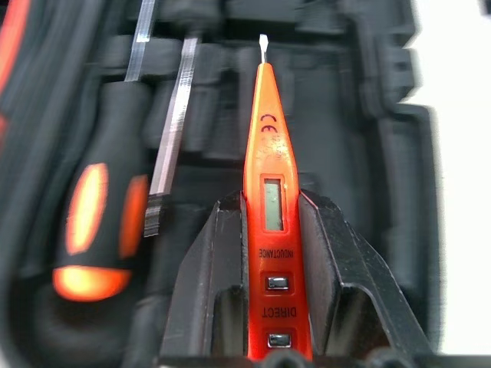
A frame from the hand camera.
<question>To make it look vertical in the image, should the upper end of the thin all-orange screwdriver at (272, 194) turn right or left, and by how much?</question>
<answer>Turn it right by 4 deg</answer>
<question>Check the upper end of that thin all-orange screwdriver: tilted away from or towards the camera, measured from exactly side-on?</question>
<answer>Away</answer>
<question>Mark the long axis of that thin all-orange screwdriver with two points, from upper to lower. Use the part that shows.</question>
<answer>(262, 34) and (283, 359)</answer>
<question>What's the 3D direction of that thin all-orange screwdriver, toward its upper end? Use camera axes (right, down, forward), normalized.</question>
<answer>[-0.03, -0.92, 0.39]</answer>
